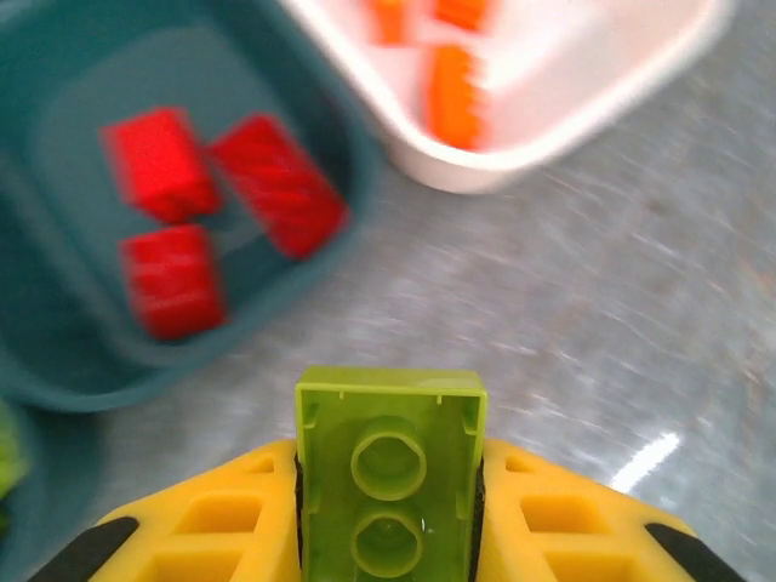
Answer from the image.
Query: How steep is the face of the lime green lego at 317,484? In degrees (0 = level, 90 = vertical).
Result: 16 degrees.
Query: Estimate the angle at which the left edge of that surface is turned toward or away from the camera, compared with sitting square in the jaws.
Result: 1 degree toward.
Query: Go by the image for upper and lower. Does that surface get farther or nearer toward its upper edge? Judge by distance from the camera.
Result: Nearer.
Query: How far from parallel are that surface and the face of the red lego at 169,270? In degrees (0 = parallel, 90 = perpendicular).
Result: 15 degrees.
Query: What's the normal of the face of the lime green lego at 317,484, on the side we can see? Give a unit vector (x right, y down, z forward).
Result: x=0.01, y=0.14, z=-0.99
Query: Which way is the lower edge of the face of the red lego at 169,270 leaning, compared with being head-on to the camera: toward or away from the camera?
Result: Toward.
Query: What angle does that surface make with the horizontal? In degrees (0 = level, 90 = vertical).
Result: 2 degrees.
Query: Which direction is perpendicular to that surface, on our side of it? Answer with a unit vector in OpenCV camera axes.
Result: x=0.06, y=-0.13, z=-0.99
